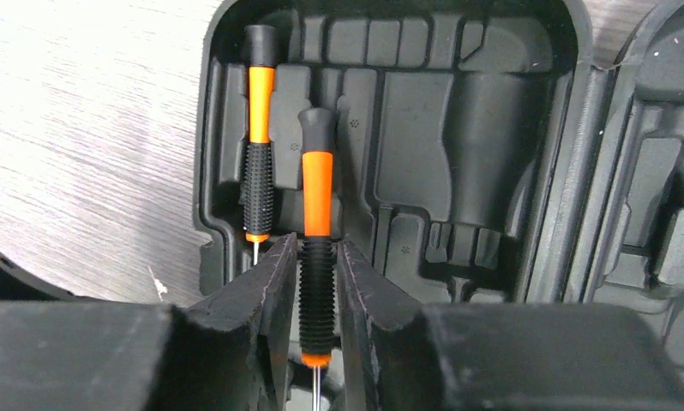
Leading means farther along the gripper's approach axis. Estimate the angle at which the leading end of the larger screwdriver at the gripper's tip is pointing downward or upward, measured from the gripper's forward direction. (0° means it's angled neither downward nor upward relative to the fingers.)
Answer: up by 35 degrees
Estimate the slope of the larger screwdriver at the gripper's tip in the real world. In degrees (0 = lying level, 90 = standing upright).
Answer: 16 degrees
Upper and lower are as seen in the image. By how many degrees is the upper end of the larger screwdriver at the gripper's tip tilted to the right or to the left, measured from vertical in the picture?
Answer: 0 degrees
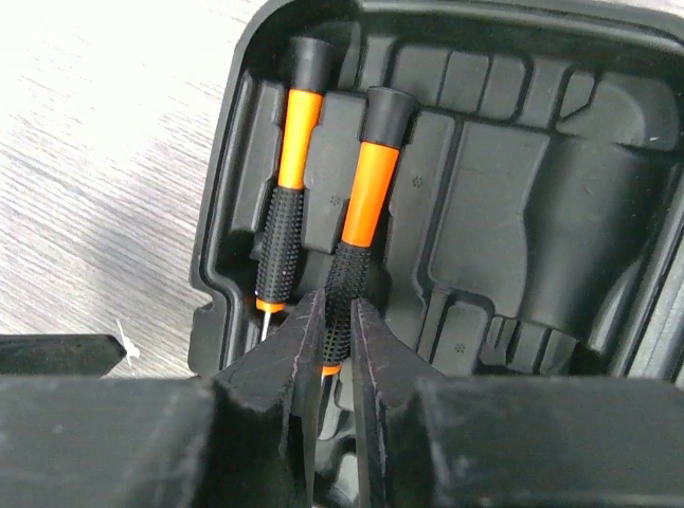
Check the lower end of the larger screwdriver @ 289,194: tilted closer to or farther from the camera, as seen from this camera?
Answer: farther
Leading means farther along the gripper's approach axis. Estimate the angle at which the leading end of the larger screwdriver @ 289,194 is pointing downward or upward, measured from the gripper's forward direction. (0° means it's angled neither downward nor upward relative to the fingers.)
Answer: up by 54 degrees
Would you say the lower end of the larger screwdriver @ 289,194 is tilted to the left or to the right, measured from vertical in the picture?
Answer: left
